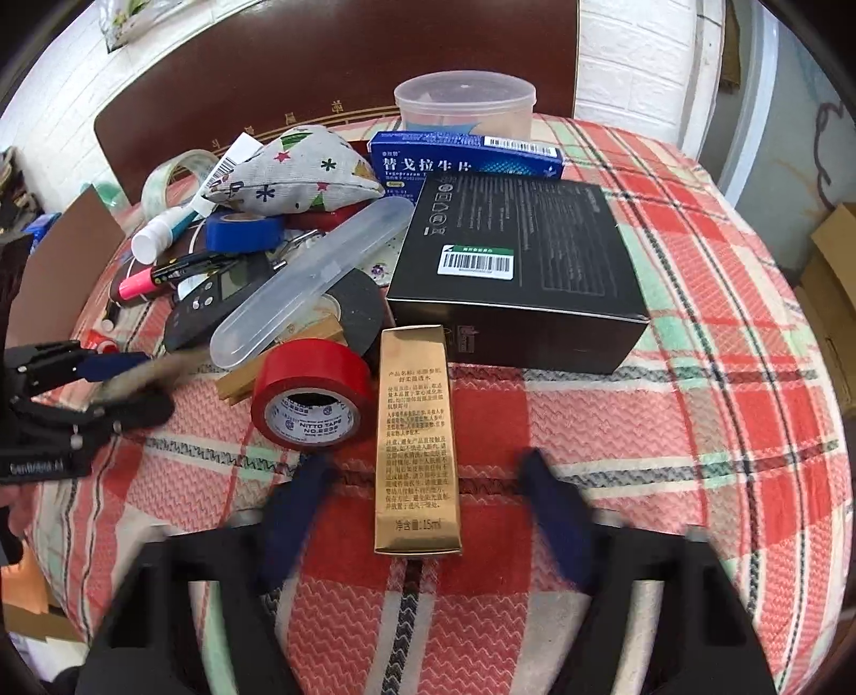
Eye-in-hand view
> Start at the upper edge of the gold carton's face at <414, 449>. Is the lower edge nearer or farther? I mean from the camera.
nearer
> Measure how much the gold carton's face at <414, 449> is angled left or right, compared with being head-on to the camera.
10 degrees left
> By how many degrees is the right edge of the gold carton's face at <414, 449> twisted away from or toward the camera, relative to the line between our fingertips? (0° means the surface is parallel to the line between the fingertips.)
8 degrees toward the camera
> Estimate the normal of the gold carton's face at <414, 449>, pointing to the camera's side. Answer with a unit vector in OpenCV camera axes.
(-0.13, -0.62, -0.77)
